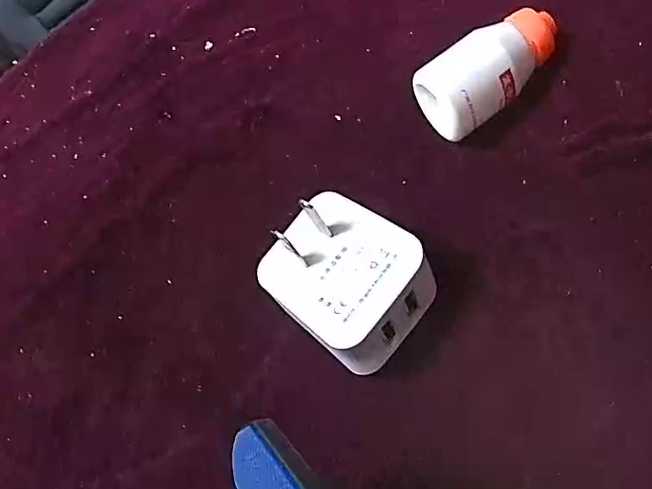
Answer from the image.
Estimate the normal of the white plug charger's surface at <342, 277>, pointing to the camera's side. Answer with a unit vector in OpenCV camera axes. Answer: x=-0.39, y=-0.54, z=-0.75
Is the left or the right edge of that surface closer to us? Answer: right
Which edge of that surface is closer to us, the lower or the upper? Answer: lower
